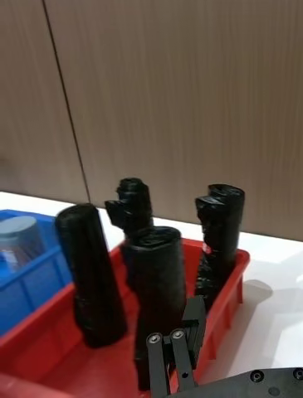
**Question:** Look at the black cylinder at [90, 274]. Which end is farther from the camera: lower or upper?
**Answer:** Lower

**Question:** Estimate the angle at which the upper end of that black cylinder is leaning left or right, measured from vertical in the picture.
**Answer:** 14 deg left

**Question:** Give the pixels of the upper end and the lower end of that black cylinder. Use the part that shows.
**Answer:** [74, 205] and [108, 344]

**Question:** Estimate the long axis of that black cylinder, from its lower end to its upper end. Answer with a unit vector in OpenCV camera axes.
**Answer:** x=-0.12, y=-0.93, z=-0.35

